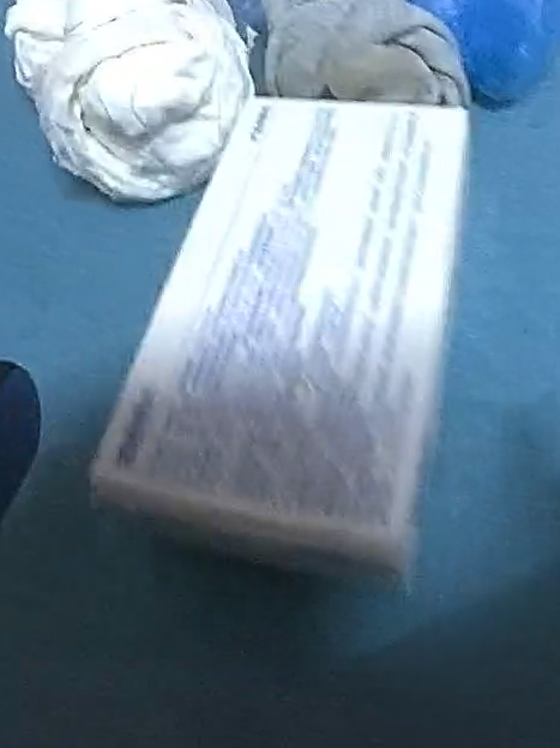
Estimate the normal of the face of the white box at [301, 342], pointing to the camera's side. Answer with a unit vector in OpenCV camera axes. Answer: [-0.16, -0.47, -0.87]
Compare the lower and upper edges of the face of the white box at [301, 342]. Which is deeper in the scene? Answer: upper
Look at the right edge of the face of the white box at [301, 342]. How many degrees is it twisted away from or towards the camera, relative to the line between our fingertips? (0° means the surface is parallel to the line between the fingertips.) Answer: 6° towards
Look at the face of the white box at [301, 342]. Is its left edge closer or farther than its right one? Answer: farther
